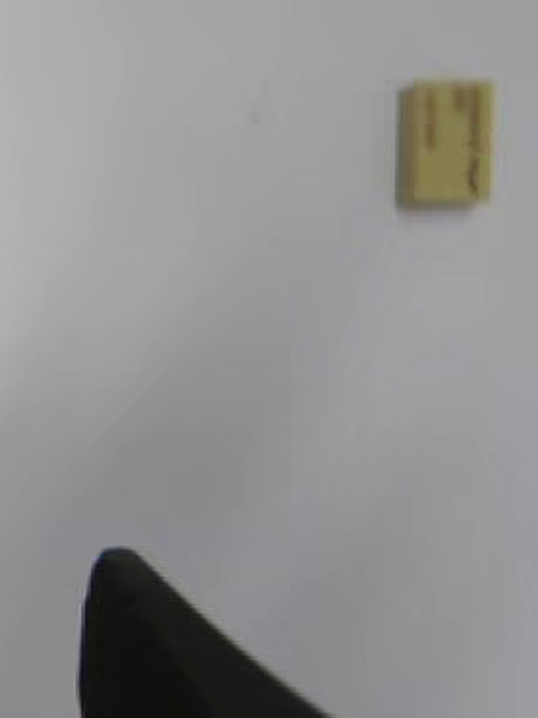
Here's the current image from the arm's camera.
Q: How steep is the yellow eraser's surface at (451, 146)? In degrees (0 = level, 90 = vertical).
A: 1°
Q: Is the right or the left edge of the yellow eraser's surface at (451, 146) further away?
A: Right
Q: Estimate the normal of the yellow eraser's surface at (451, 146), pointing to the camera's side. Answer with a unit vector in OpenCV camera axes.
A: x=0.34, y=0.06, z=-0.94
